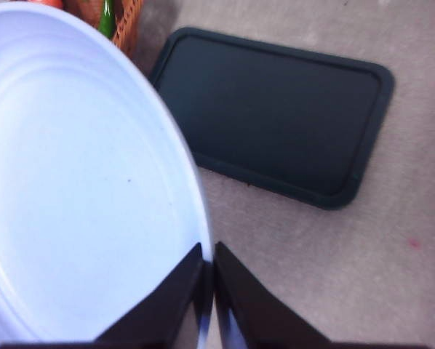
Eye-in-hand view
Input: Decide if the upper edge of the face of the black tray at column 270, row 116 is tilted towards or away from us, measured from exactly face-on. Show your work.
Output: Normal (right, down, forward): (-0.22, -0.30, -0.93)
Result: away
